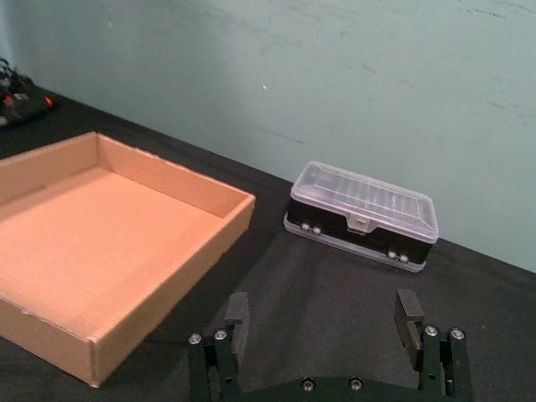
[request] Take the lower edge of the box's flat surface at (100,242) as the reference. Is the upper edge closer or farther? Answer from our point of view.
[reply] Farther
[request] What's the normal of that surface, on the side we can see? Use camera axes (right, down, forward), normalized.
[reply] (0.19, -0.84, -0.51)
